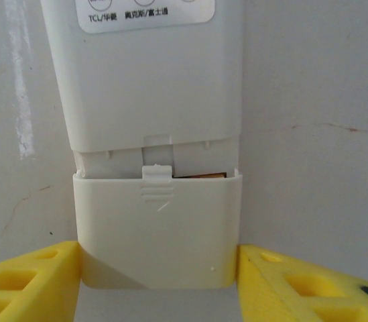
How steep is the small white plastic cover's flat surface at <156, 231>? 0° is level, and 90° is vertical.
8 degrees

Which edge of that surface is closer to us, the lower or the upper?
the upper edge

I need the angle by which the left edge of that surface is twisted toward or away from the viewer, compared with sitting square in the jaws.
1 degree away from the viewer

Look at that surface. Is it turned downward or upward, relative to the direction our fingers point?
upward

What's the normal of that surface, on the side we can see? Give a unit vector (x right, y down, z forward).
[0.08, 0.24, -0.97]

